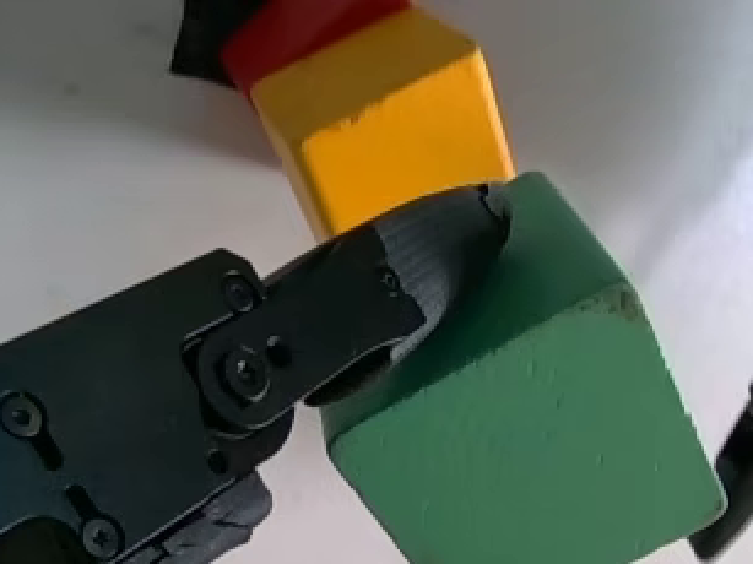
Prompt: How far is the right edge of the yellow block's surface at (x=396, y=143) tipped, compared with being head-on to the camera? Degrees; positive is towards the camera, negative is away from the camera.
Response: -15

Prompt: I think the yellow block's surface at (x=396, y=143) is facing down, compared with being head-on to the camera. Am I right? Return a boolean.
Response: true

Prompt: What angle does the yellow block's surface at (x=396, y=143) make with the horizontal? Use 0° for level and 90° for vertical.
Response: 1°

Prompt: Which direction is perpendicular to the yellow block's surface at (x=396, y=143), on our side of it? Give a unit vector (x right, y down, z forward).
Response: (0.24, 0.37, -0.90)

